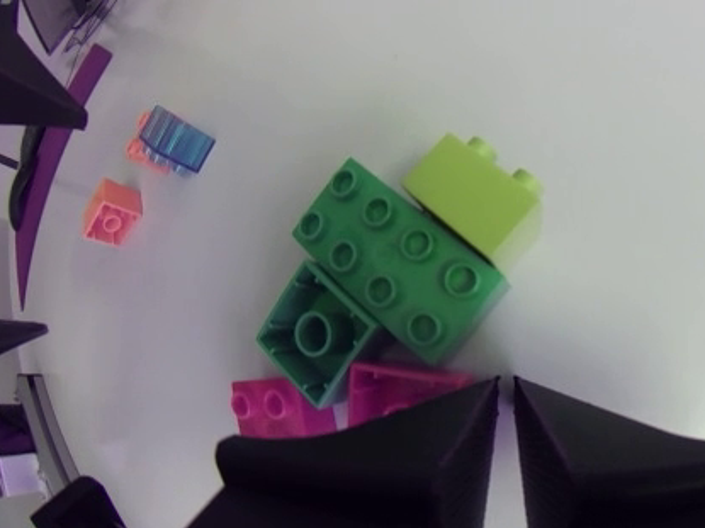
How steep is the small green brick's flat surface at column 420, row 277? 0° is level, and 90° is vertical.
1°
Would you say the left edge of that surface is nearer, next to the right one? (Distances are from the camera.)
No
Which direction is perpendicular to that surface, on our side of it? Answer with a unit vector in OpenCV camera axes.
(-0.46, -0.19, -0.87)
